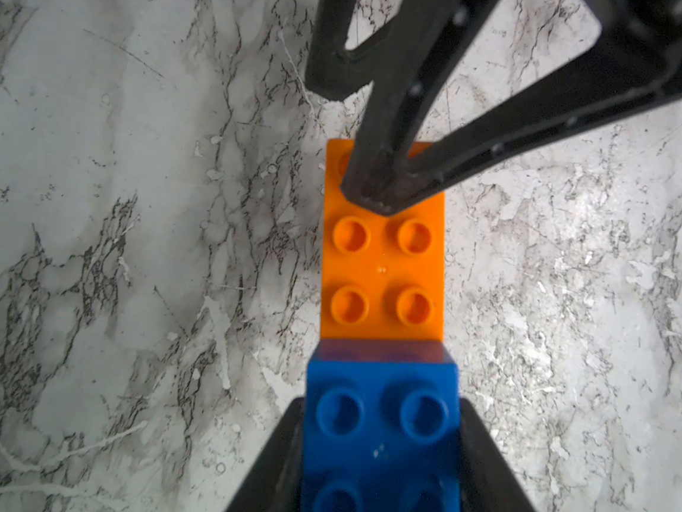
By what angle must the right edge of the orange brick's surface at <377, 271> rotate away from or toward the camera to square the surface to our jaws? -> Turn it toward the camera by 2°.
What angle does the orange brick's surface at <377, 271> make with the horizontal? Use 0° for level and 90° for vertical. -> 5°.
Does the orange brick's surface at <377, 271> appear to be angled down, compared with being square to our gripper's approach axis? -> No.
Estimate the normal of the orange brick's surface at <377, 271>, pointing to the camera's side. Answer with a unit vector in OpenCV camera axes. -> [-0.04, -0.02, -1.00]
